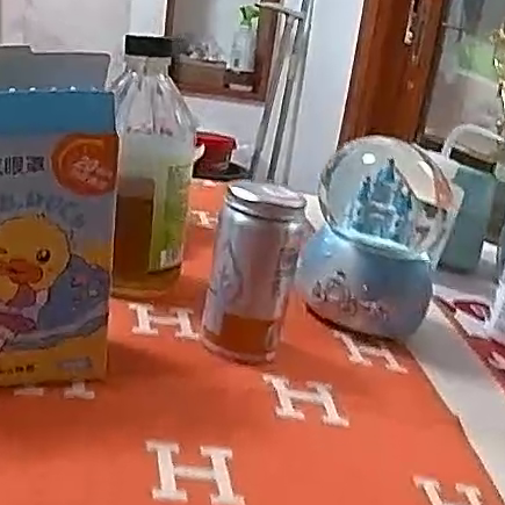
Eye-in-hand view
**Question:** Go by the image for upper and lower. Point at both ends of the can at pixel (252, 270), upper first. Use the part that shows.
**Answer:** (267, 181) and (235, 359)

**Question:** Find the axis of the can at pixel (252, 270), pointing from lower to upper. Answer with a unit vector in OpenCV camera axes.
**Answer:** x=0.18, y=-0.95, z=-0.26

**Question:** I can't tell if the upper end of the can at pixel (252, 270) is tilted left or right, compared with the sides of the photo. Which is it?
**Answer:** Right.

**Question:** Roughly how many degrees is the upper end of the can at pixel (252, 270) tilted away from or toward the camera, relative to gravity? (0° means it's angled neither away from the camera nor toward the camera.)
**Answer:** 3° away.

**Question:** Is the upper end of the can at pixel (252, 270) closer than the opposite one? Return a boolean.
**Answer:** True

